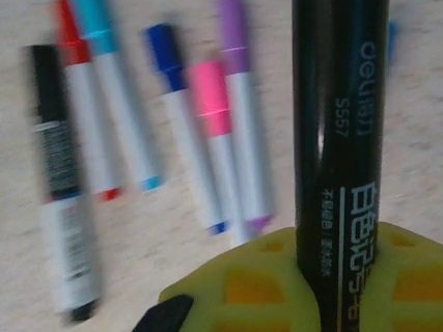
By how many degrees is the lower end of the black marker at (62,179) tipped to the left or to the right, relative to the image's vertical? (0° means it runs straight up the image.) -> Right by 8 degrees.
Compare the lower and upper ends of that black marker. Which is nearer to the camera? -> Upper.
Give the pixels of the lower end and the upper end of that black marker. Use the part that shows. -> (83,320) and (42,45)
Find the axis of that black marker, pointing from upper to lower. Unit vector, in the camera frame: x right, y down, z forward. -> (0.14, 0.97, 0.18)
